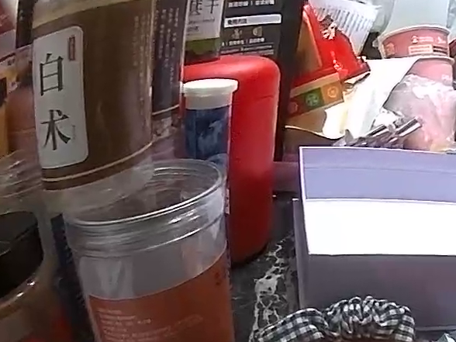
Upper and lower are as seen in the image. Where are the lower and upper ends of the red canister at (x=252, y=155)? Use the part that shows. (x=252, y=261) and (x=260, y=51)
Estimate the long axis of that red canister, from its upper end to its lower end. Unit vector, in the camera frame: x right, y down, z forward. [0.04, 0.96, 0.28]
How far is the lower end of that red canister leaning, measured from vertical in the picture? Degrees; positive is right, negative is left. -2
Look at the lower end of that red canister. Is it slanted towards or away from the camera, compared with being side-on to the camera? Away
